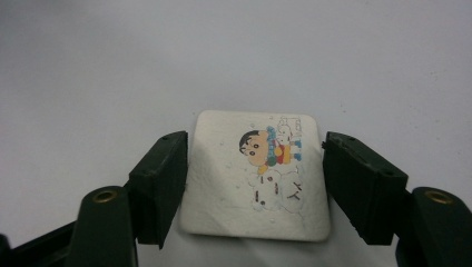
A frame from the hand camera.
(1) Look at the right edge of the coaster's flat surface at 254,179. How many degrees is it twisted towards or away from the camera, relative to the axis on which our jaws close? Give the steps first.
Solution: Normal (right, down, forward): x=-0.02, y=-0.50, z=-0.87
Line between the fingertips: x=1.00, y=0.01, z=0.01
Result: towards by 2°
